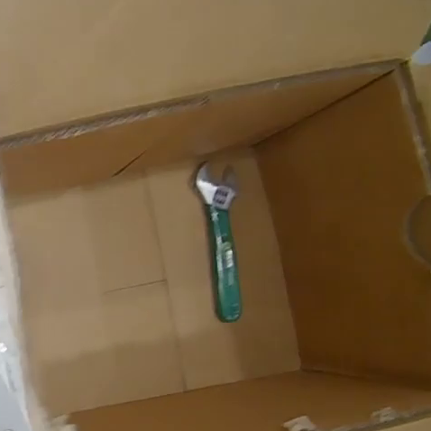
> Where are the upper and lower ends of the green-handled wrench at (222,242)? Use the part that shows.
(213,161) and (229,321)
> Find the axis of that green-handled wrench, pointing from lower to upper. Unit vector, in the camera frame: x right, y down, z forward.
x=-0.13, y=-0.97, z=0.19
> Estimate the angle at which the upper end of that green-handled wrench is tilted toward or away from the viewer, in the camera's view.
8 deg away.
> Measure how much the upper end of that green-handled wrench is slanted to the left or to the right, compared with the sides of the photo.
6 deg left.
